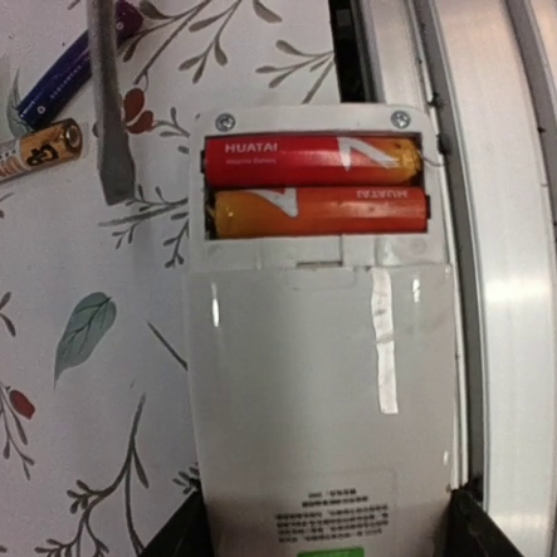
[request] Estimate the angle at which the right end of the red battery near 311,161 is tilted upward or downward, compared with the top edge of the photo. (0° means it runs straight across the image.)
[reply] Upward by 1°.
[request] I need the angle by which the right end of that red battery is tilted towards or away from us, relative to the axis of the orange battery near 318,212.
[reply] Away from us by 1°.
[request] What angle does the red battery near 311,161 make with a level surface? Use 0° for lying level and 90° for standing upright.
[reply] 7°.
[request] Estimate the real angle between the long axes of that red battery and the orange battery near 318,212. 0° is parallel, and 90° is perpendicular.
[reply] 2°.
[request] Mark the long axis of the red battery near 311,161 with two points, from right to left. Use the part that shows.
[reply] 420,162 and 202,166
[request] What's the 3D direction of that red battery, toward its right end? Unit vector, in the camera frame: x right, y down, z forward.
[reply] (1.00, -0.04, -0.02)
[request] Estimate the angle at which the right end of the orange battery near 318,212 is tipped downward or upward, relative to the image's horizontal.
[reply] Upward by 3°.
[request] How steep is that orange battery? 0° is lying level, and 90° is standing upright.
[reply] 6°.
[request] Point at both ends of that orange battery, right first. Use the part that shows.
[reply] 429,209 and 208,219
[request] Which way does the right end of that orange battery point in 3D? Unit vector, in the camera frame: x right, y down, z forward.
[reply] (1.00, -0.06, -0.04)
